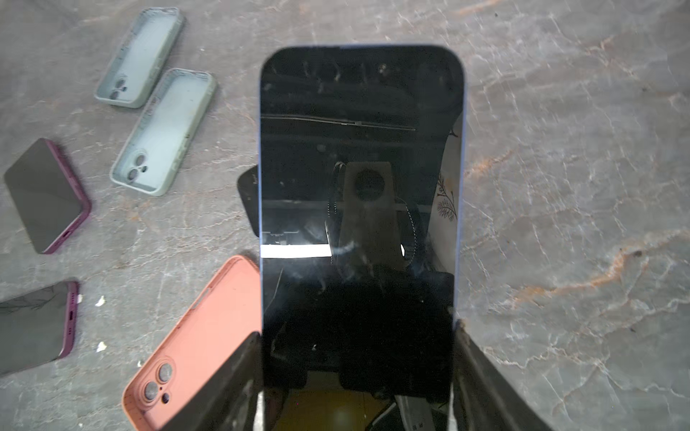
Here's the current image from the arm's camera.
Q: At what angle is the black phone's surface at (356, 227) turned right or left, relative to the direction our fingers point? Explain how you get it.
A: Normal (right, down, forward): x=-0.09, y=0.08, z=-0.99
Fingers: x=0.02, y=-0.48, z=0.88
Result: 4 degrees left
